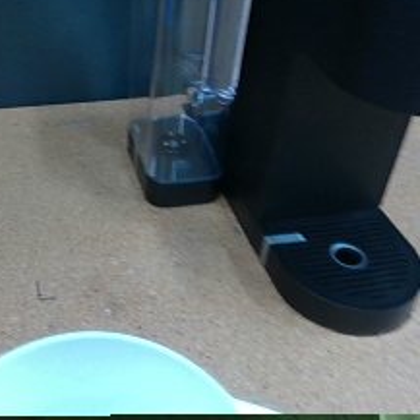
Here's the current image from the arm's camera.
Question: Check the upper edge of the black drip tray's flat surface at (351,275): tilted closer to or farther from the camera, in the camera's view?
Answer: Farther from the camera

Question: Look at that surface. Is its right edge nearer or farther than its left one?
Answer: Farther

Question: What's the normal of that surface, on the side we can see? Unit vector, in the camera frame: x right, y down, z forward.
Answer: (0.12, -0.76, -0.64)

